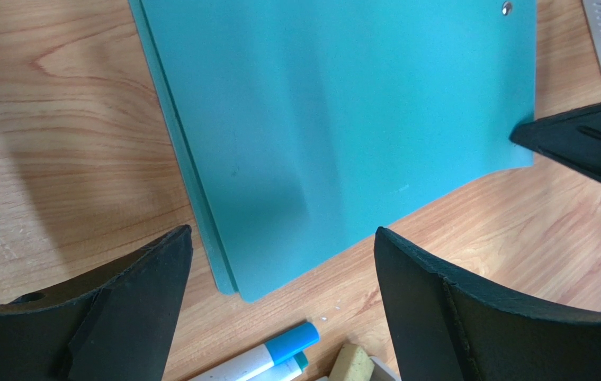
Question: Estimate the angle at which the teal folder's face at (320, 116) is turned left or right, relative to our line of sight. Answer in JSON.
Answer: {"direction": "right", "degrees": 33}

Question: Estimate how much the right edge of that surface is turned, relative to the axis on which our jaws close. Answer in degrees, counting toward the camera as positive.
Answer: -27

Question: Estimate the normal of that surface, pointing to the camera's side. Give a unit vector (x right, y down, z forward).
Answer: (0.49, 0.19, -0.85)

